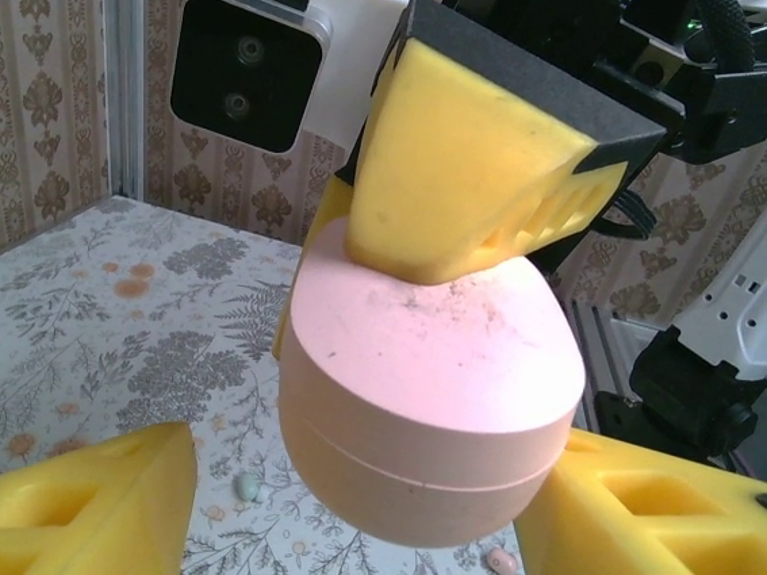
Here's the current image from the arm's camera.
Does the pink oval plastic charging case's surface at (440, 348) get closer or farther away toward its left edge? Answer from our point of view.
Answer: Closer
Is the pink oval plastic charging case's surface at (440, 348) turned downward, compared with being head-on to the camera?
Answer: No
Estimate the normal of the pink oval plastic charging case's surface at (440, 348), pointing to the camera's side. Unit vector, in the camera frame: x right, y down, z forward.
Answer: x=0.23, y=-0.74, z=-0.63
